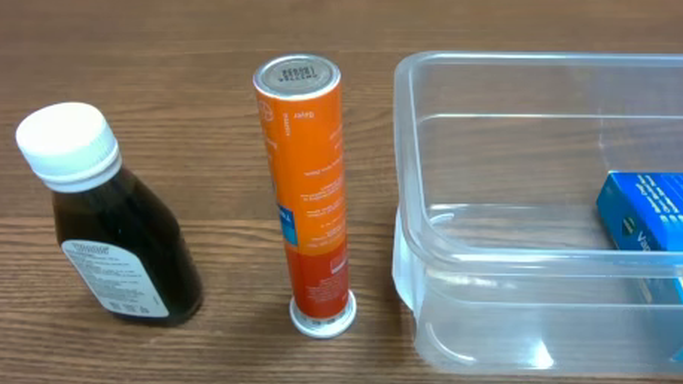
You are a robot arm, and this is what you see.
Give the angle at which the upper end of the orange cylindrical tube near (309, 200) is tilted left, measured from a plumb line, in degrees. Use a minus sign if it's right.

0

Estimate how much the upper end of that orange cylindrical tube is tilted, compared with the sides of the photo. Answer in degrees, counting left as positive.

7

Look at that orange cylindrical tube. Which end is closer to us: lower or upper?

Upper

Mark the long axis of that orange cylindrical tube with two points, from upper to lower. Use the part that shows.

(291, 55) and (326, 337)

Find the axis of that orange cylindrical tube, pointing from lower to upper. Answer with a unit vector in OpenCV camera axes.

[-0.04, -0.74, -0.67]

